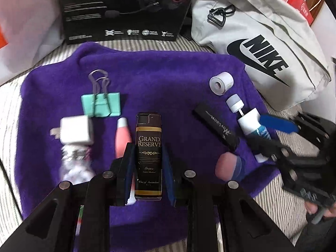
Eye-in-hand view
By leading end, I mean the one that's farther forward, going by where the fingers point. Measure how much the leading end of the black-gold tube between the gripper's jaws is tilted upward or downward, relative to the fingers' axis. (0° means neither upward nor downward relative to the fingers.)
50 degrees upward

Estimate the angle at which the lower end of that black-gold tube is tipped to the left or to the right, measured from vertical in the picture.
1 degree to the right

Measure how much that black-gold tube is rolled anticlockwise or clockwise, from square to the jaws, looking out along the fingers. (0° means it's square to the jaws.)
1 degree anticlockwise

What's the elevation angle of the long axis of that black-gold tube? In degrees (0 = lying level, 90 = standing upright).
2 degrees

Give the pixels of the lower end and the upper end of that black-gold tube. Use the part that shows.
(149,200) and (148,112)

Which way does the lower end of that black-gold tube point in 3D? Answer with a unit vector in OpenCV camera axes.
[0.06, 0.95, -0.31]

